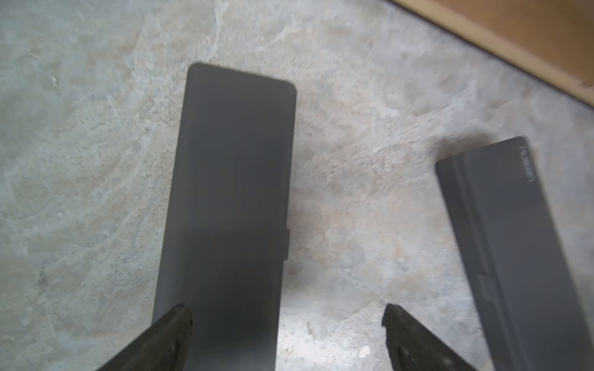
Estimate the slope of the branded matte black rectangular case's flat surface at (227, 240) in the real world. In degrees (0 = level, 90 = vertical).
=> 2 deg
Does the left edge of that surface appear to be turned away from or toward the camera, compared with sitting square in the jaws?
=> toward
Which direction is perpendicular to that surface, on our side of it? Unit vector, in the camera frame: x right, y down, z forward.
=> (0.19, -0.17, -0.97)
